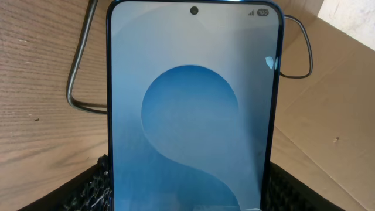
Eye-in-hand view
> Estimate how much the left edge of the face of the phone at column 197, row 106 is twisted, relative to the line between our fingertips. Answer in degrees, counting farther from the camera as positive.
2
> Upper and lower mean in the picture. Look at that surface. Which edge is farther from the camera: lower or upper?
the lower edge
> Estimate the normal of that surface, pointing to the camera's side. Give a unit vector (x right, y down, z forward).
x=-0.04, y=0.14, z=-0.99
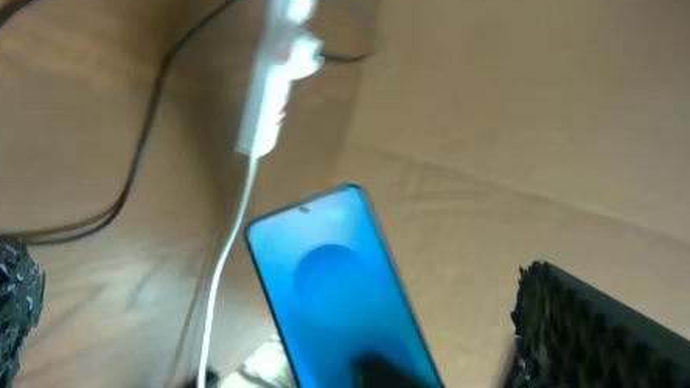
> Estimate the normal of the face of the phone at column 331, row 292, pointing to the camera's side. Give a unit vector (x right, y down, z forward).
x=0.22, y=-0.06, z=-0.97
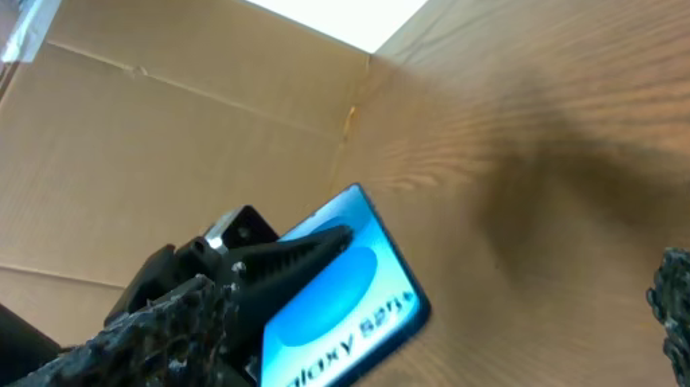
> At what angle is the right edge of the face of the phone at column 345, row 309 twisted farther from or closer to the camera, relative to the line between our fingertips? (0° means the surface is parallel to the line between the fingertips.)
32 degrees closer to the camera
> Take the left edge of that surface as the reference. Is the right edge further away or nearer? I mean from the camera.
nearer
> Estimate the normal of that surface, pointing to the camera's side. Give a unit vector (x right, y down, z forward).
x=-0.59, y=-0.72, z=-0.35
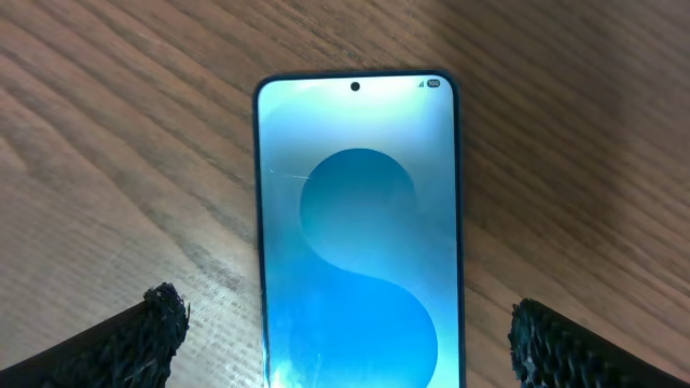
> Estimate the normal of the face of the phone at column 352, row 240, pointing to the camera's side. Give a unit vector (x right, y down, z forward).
x=0.01, y=0.04, z=-1.00
